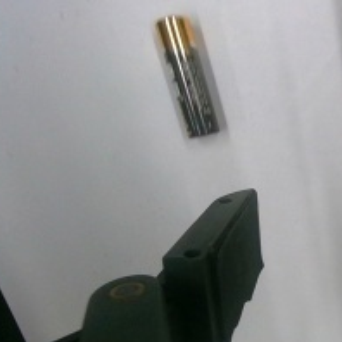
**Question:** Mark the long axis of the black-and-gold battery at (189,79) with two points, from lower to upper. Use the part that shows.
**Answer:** (205,135) and (171,17)

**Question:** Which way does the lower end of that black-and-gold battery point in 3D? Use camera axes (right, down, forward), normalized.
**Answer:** (0.27, 0.96, 0.05)

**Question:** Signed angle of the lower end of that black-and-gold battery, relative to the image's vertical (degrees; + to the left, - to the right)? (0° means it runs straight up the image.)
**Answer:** -16

